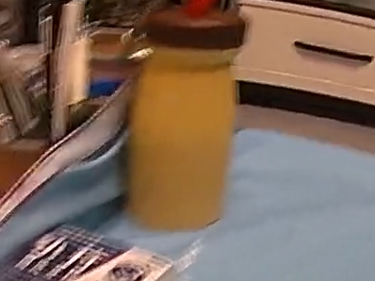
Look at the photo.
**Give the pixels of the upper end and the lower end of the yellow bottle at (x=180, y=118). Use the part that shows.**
(x=189, y=8) and (x=177, y=229)

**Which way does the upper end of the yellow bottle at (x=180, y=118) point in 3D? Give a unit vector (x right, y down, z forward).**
x=0.01, y=-0.94, z=-0.33

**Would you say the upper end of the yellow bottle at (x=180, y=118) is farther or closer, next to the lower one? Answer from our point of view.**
closer

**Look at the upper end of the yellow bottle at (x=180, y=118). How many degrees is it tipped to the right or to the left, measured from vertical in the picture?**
3° right

